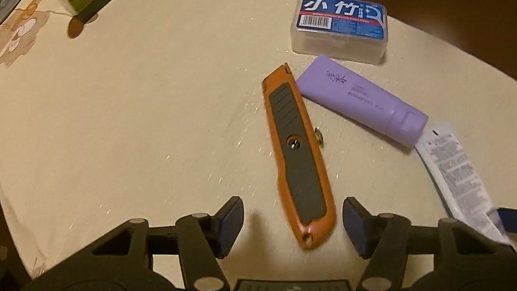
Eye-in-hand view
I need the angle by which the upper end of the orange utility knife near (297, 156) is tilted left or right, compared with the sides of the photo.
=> 13° left.
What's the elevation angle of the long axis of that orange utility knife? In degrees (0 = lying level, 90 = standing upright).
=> 2°.
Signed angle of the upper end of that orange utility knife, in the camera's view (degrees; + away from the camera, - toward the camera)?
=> 25
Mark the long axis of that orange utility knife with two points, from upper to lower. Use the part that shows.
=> (276, 65) and (319, 246)
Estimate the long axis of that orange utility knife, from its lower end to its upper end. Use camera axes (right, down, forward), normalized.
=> [-0.15, -0.88, 0.44]
